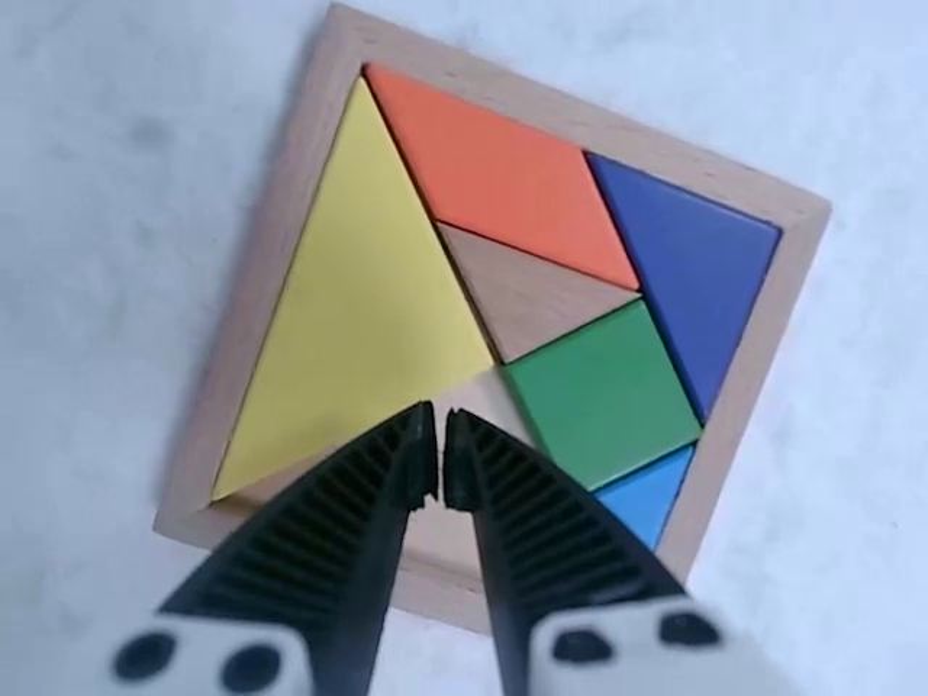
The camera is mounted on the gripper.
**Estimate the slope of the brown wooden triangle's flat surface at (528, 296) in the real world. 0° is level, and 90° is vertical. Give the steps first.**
Normal (right, down, forward): x=0.06, y=0.04, z=-1.00
Up: x=0.03, y=0.04, z=-1.00
Result: 1 degree

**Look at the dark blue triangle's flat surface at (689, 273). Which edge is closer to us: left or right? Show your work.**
Normal (right, down, forward): x=0.08, y=0.03, z=-1.00
Result: left

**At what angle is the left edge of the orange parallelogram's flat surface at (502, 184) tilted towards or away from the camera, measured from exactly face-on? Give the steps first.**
Normal (right, down, forward): x=0.06, y=0.04, z=-1.00
Result: towards by 7 degrees

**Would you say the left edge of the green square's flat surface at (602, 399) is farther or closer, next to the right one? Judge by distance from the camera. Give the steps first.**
Normal (right, down, forward): x=0.07, y=0.04, z=-1.00
Result: closer

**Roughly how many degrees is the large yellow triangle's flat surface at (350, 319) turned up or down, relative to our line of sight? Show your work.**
Normal (right, down, forward): x=0.03, y=0.08, z=-1.00
Result: down by 2 degrees

